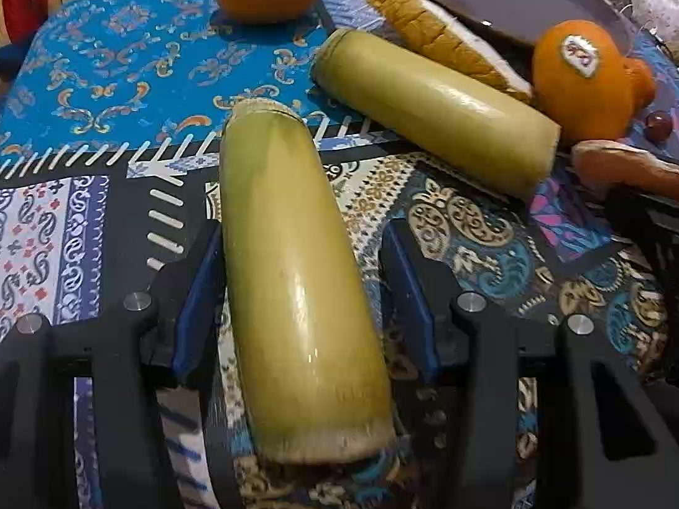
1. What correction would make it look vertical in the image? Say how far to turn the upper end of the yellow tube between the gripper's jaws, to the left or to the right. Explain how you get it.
Ends: upper [256, 98]; lower [332, 464]
Result: Turn it right by 12°.
